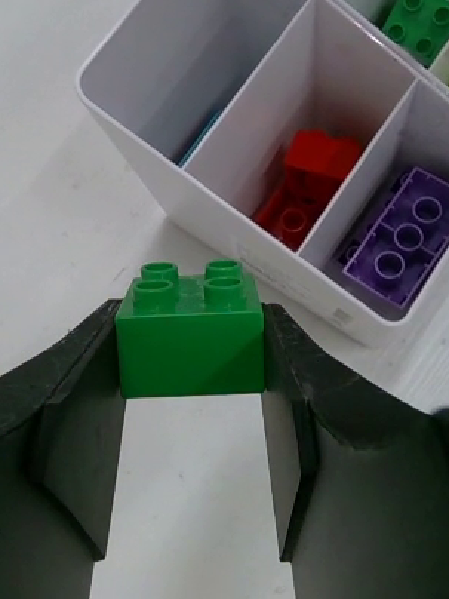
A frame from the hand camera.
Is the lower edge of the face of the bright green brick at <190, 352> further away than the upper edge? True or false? True
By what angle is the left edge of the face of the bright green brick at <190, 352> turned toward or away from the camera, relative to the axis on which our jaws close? 0°
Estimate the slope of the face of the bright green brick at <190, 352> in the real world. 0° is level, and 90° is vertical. 34°
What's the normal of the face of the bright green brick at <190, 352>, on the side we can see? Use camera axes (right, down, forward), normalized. (0.01, 0.34, -0.94)
